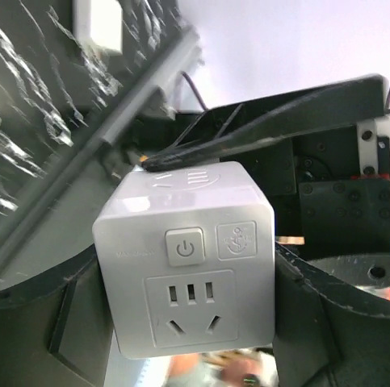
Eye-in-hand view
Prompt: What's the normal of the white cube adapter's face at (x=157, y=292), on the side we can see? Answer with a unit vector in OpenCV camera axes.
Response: [0.03, 0.28, -0.96]

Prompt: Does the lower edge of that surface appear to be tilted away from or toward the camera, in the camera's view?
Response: Away.

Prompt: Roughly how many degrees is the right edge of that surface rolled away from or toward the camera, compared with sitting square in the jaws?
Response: Away by 2 degrees.

